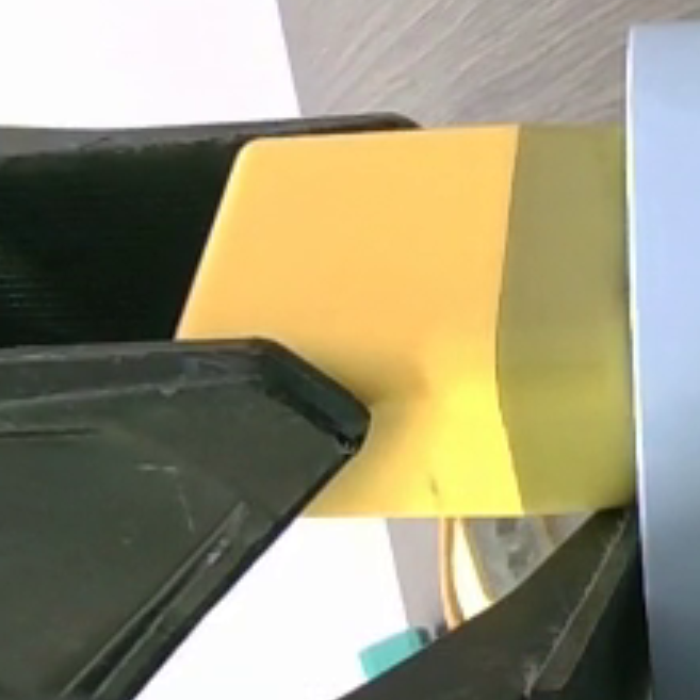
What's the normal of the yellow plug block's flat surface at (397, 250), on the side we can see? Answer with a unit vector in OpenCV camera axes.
x=-0.29, y=-0.62, z=-0.73
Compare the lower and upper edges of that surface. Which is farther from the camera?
The upper edge.
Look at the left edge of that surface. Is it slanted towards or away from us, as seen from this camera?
Away.
